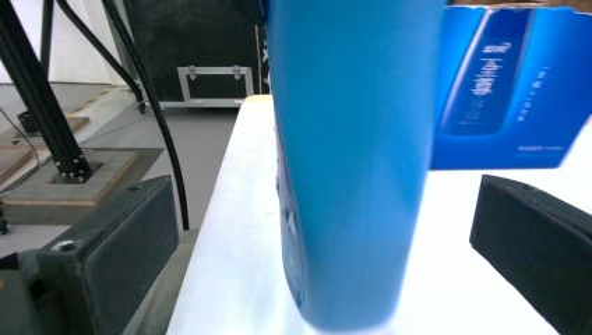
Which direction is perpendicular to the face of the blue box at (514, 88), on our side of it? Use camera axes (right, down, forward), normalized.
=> x=0.00, y=0.57, z=-0.82
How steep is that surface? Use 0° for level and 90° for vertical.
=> 88 deg
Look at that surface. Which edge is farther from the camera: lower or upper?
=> the lower edge
